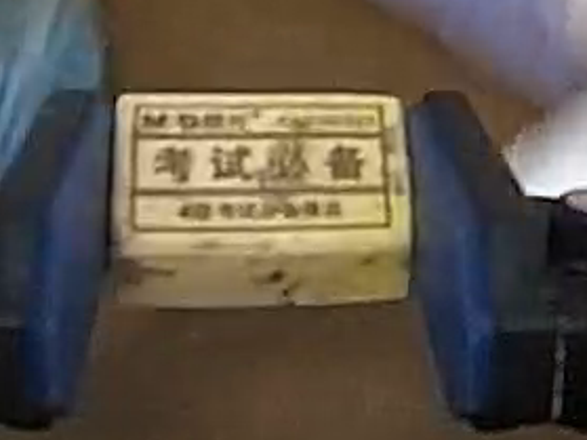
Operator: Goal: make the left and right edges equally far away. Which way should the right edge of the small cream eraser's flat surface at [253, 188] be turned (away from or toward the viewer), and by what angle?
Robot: turn it toward the viewer by 2 degrees
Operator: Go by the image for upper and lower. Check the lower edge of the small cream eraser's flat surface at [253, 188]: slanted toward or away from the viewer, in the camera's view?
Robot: toward
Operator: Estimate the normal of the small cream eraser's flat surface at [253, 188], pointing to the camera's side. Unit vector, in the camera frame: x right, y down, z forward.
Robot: (0.05, -0.60, -0.80)
